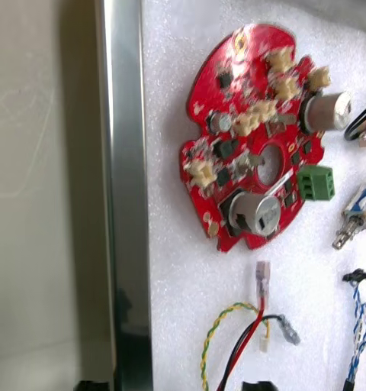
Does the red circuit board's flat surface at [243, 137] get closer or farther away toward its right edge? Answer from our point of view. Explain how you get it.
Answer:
Normal (right, down, forward): x=0.58, y=0.15, z=-0.80
Result: farther away
